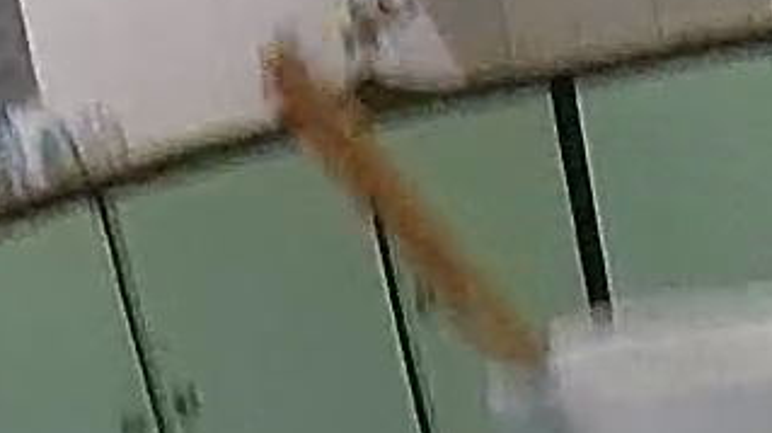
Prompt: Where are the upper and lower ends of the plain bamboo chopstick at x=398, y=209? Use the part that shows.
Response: x=263, y=51 and x=533, y=372

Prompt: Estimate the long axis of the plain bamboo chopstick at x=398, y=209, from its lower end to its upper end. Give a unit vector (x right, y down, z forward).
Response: (-0.63, -0.77, -0.02)

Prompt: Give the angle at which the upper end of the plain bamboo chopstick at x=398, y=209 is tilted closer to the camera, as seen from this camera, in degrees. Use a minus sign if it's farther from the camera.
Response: 1

